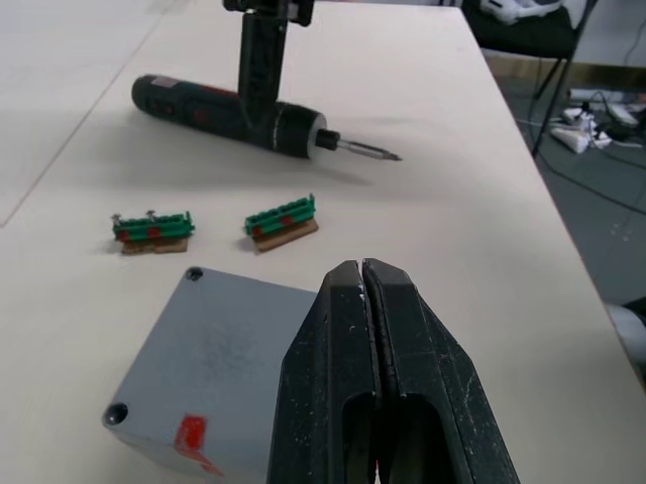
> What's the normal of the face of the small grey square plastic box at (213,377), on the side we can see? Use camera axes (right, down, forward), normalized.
[0.04, -0.70, -0.71]
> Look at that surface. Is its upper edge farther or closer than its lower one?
farther
